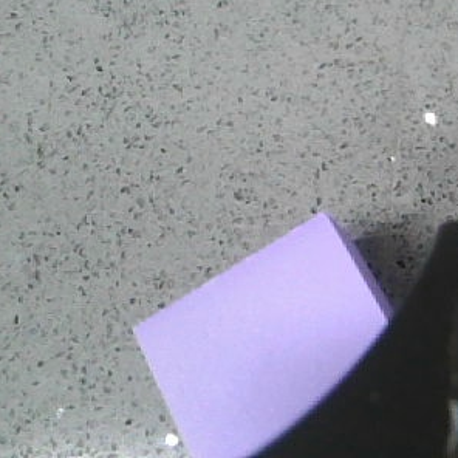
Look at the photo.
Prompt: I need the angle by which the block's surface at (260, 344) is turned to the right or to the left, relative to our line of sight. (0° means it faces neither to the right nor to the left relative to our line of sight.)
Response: 14 deg to the left

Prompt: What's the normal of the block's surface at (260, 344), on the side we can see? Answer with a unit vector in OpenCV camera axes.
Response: [-0.28, -0.16, -0.95]

